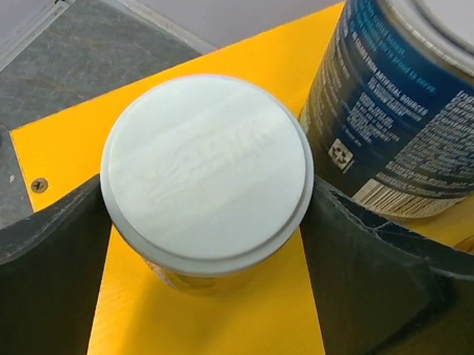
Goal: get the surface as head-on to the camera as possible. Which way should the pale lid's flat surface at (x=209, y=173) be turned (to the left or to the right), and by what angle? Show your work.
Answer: Normal (right, down, forward): [0.08, -0.35, -0.93]
Result: turn it left by 1°
